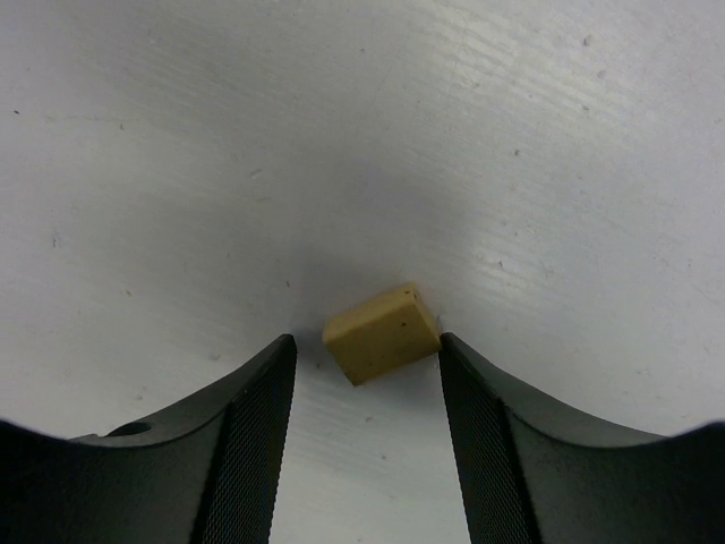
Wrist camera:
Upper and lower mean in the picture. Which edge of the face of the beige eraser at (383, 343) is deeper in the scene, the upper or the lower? the lower edge
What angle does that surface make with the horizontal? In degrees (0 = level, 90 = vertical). 3 degrees
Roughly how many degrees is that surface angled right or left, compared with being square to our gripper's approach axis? left by 1 degree
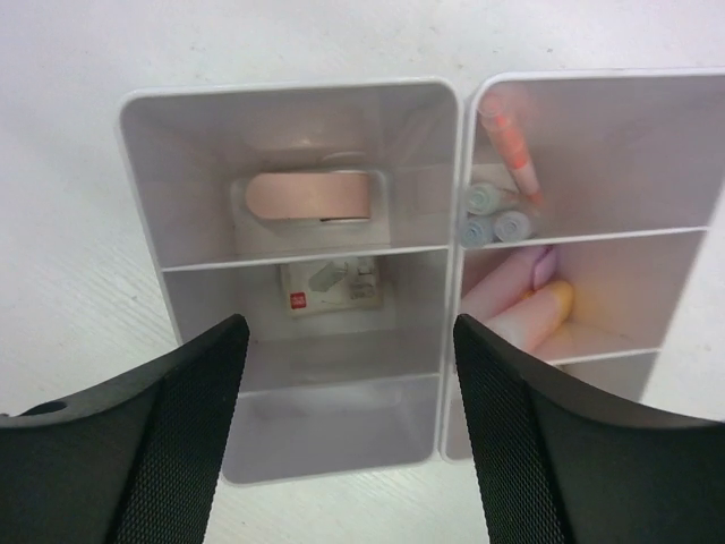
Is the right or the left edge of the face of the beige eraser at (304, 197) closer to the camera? the left edge
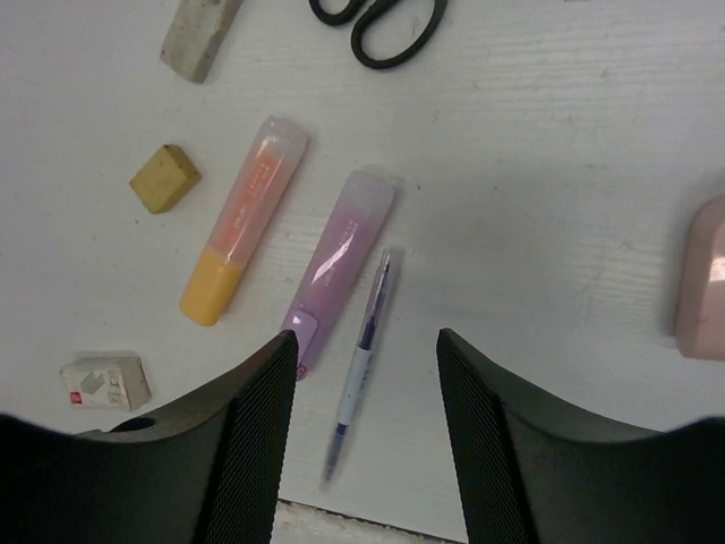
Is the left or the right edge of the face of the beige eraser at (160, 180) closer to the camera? the right edge
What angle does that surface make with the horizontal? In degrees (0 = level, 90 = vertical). 2 degrees
